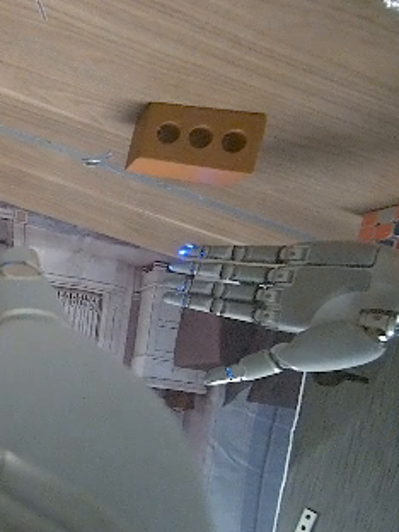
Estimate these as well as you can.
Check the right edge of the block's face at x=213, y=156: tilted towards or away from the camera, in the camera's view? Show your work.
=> Normal (right, down, forward): (0.37, -0.09, -0.92)
Result: Away from the camera.
